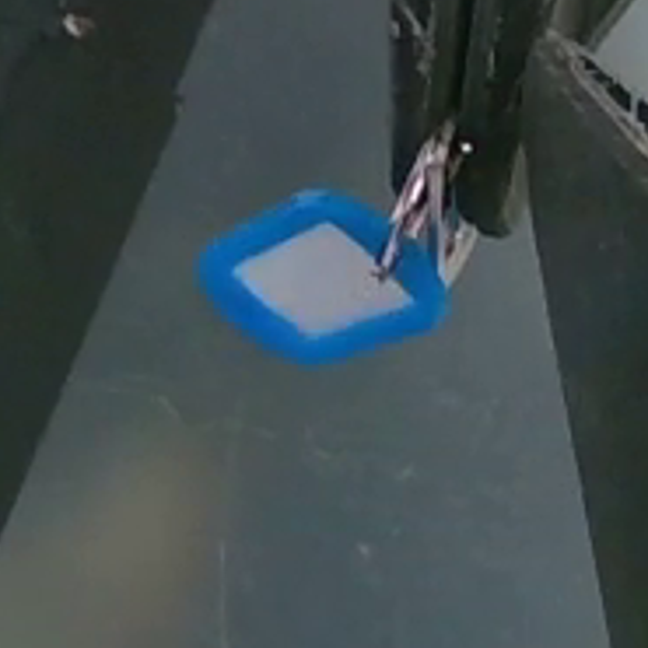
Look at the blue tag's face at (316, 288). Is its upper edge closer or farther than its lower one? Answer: Closer.
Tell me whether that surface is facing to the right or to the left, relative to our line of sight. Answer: To the left.
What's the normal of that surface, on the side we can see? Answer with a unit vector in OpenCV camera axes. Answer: x=-0.43, y=0.66, z=-0.62
